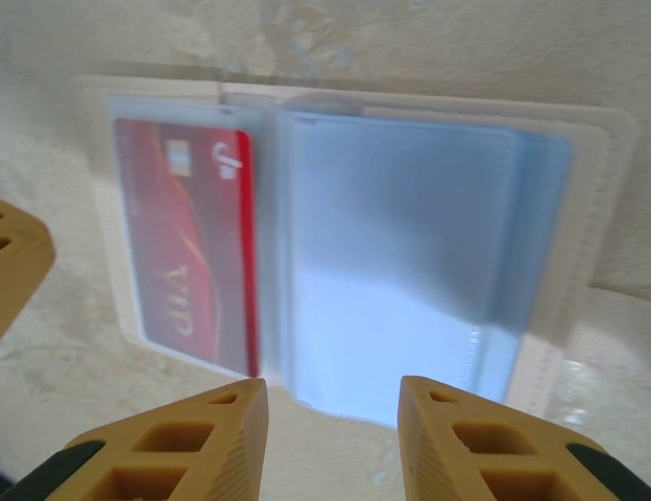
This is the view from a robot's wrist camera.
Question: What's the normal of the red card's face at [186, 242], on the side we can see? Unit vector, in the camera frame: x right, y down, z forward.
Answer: (-0.41, 0.36, -0.84)

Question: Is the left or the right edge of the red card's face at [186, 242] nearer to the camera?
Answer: Right.

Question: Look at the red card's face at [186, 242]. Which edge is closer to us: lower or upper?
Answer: Upper.

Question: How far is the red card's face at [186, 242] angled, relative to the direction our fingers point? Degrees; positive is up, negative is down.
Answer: 4

